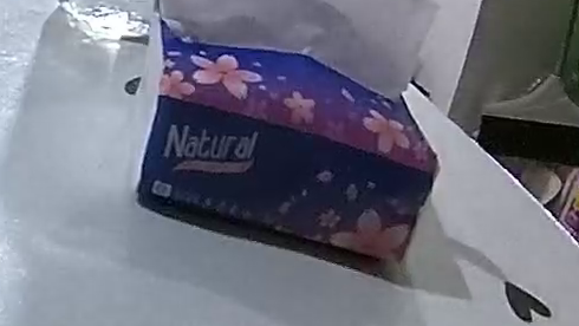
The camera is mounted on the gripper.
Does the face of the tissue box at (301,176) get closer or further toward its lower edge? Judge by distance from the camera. further
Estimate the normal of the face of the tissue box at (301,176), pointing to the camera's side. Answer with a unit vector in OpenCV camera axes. (0.09, 0.45, -0.89)
